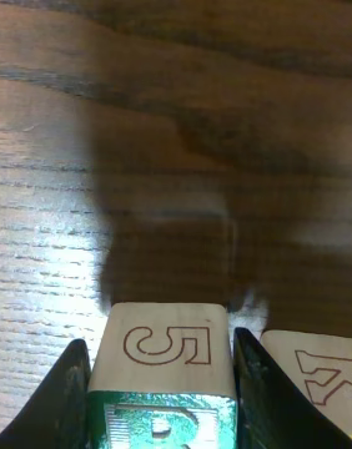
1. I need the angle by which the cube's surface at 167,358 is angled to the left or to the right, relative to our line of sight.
0°.
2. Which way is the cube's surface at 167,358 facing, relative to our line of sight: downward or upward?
Up.
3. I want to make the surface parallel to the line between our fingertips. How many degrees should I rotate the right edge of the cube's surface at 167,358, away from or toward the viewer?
Turn it away from the viewer by 1°.
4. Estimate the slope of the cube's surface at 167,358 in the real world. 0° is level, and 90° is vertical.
89°.
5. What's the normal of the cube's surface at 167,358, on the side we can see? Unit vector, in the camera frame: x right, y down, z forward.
(0.01, -0.92, -0.39)
